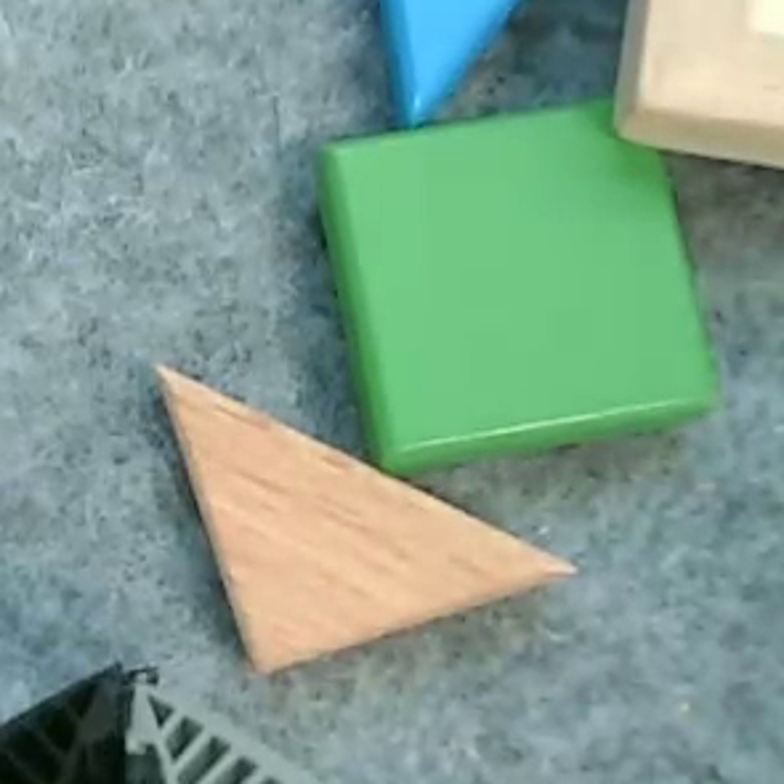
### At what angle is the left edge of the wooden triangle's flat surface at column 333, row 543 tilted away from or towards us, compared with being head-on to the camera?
4° towards

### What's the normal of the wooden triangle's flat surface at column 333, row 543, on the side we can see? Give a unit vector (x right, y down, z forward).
x=0.11, y=-0.17, z=-0.98

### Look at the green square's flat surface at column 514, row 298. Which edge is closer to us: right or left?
left

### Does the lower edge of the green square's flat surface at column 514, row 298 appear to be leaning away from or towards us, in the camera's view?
towards

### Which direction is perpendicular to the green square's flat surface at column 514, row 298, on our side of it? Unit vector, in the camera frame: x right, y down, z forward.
x=0.15, y=-0.20, z=-0.97

